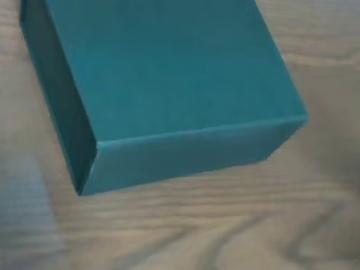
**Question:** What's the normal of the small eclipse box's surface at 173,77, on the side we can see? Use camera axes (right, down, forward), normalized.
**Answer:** x=0.37, y=-0.51, z=-0.78

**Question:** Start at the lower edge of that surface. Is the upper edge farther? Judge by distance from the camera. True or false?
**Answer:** True.

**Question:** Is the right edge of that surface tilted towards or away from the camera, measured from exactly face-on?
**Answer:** Away.

